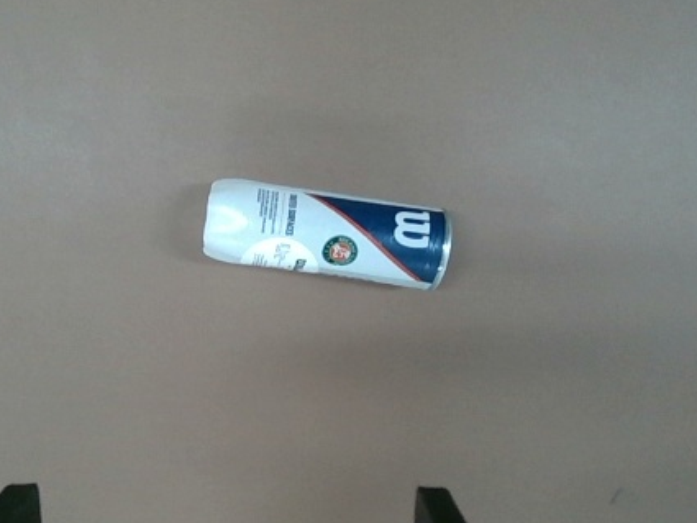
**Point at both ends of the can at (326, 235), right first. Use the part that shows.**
(449, 255) and (205, 216)

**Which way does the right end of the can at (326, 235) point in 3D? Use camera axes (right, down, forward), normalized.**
(0.98, 0.16, 0.12)

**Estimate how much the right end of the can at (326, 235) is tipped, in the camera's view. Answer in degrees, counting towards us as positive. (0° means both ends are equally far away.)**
-5

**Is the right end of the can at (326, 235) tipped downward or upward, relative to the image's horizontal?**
down

